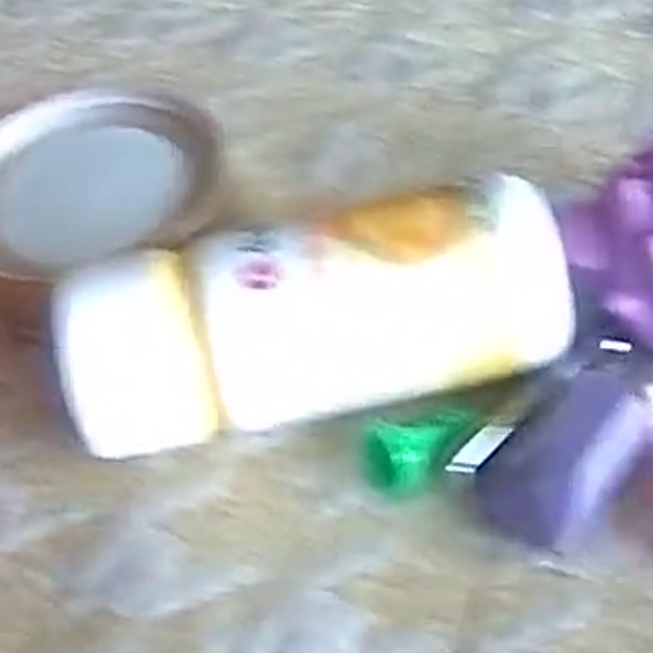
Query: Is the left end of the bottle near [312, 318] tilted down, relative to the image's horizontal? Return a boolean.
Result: True
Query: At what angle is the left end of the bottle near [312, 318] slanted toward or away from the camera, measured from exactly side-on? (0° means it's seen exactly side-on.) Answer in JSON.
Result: {"direction": "none", "degrees": 0}
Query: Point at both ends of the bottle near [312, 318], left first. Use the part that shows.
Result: [58, 377] and [565, 256]
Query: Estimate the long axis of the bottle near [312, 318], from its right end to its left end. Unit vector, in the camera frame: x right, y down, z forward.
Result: [-0.97, 0.23, 0.00]
